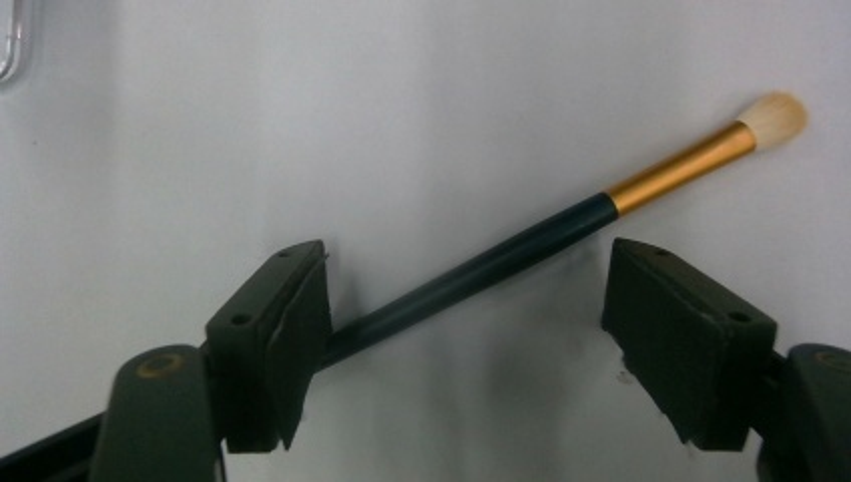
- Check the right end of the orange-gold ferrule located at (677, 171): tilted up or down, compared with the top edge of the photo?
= Up
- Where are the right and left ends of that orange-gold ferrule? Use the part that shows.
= (752, 133) and (612, 203)
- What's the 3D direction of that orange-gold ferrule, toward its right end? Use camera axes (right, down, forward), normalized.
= x=0.89, y=-0.45, z=-0.02
